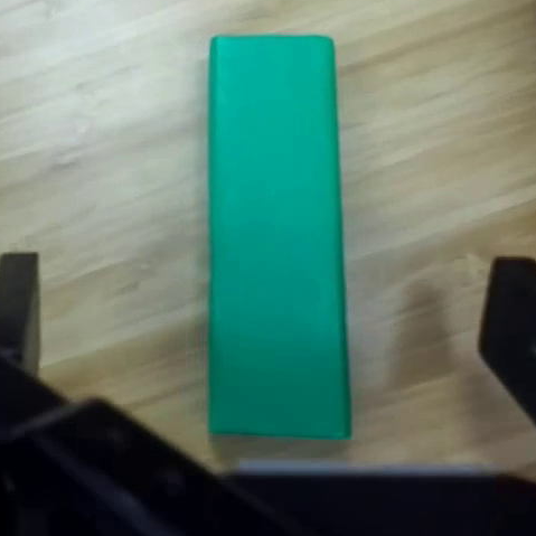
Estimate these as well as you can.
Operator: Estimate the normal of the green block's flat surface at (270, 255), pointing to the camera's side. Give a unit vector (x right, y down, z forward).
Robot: (0.09, -0.15, -0.98)
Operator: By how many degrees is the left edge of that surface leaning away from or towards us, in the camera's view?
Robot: 6 degrees towards
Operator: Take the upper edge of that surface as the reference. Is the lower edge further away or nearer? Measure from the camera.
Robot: nearer
